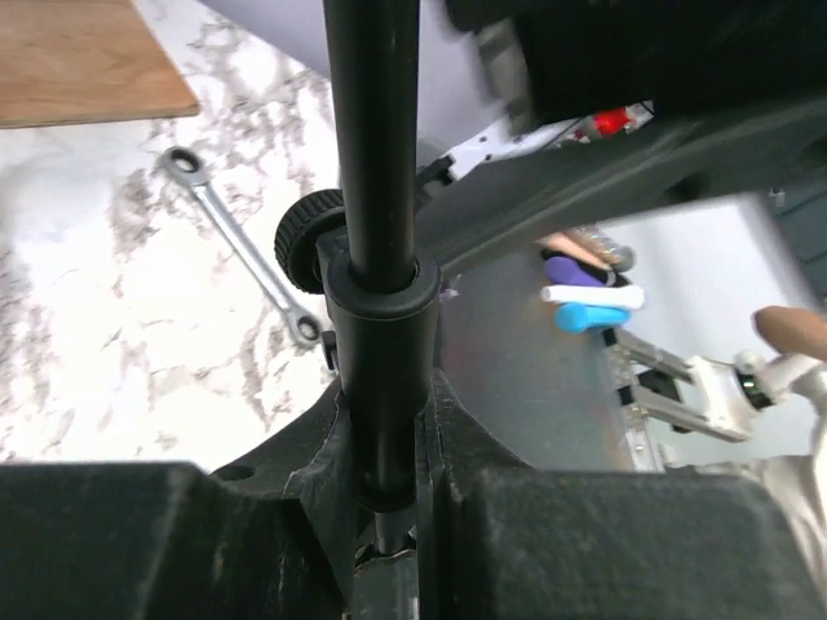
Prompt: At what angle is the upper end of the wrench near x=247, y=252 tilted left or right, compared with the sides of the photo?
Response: 37° left

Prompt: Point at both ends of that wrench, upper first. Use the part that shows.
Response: x=169, y=148 and x=316, y=343

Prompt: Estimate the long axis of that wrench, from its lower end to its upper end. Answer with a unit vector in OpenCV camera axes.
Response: x=-0.60, y=-0.80, z=-0.02

